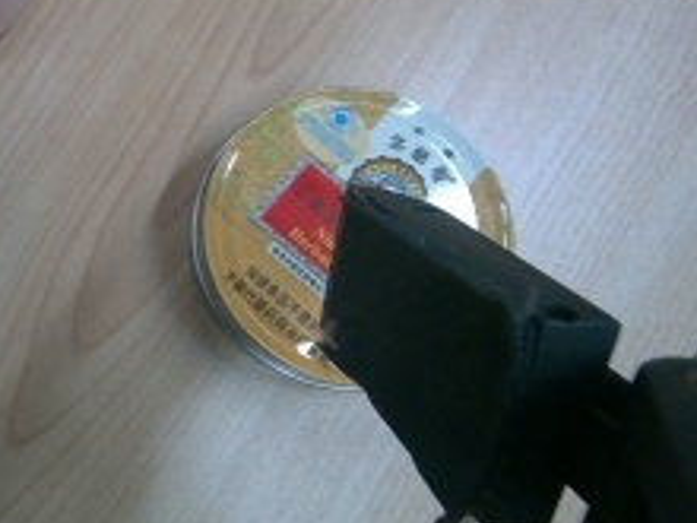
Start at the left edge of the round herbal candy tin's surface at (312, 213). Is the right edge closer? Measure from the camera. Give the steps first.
Normal (right, down, forward): x=0.34, y=-0.12, z=-0.93
Result: No.

